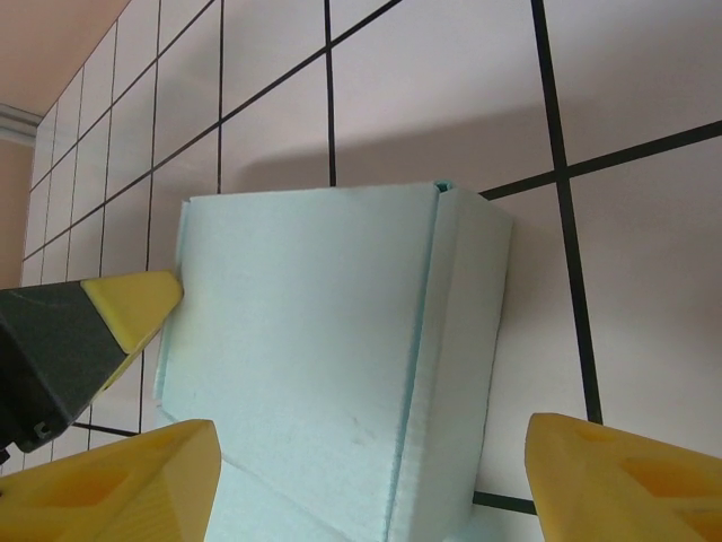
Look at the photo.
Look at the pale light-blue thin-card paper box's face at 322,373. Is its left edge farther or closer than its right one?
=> Farther
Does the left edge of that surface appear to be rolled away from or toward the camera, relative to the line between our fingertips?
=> Away
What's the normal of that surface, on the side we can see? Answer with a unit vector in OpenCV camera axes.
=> (-0.65, -0.12, -0.75)
